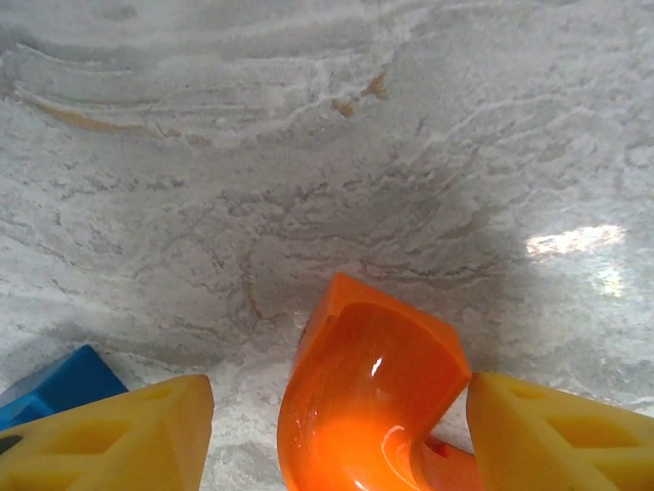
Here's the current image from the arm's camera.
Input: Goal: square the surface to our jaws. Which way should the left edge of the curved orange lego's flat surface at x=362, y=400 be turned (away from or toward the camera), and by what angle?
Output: 0°
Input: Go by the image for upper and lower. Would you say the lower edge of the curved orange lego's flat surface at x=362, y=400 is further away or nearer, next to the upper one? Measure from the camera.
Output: Further away
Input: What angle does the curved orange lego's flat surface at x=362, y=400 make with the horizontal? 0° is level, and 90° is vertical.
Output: 10°
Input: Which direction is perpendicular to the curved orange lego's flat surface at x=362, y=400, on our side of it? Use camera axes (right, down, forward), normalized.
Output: [-0.03, 0.18, -0.98]
